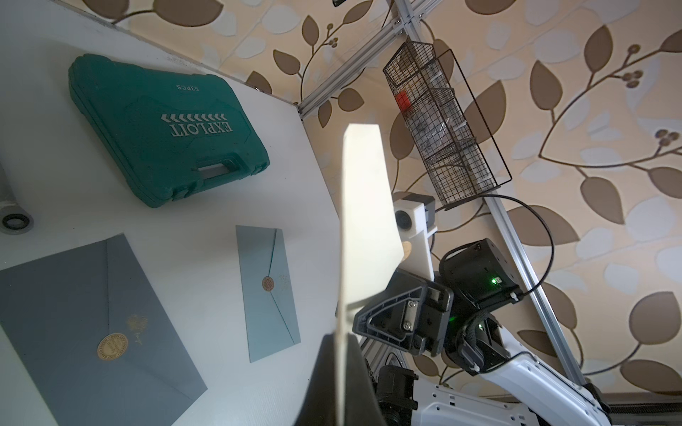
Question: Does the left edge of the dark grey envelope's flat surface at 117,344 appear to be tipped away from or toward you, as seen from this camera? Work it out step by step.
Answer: Normal (right, down, forward): [0.78, -0.38, -0.49]
Result: toward

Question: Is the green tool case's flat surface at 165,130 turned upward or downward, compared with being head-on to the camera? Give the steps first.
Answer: Normal (right, down, forward): [0.79, -0.37, -0.49]
Result: up

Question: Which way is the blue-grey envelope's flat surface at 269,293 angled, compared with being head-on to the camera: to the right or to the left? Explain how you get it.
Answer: Normal (right, down, forward): [0.78, -0.39, -0.49]
Result: right

